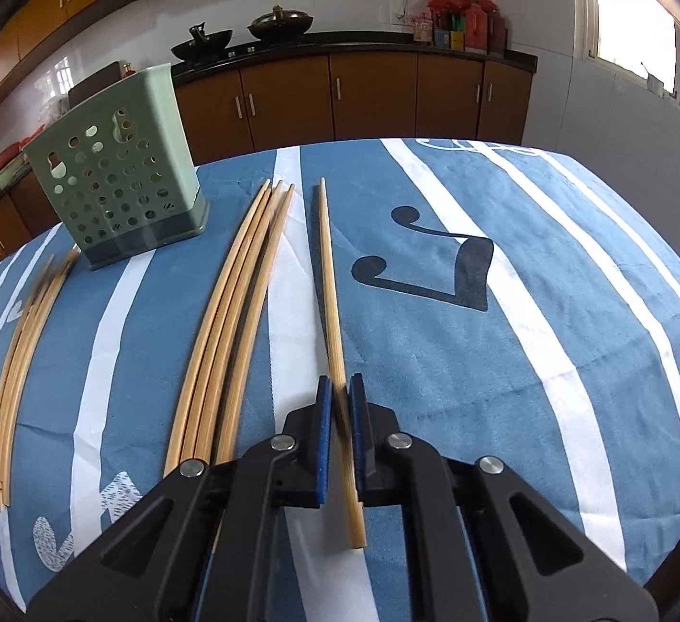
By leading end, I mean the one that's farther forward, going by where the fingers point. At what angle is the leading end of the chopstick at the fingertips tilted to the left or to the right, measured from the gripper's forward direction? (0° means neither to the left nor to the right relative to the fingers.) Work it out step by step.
Ends: upper column 319, row 178; lower column 357, row 548
Axis, lower to upper (right, down, forward): (-0.09, -0.78, 0.62)
Fingers: (0.00, -0.26, 0.97)
Result: 7° to the left
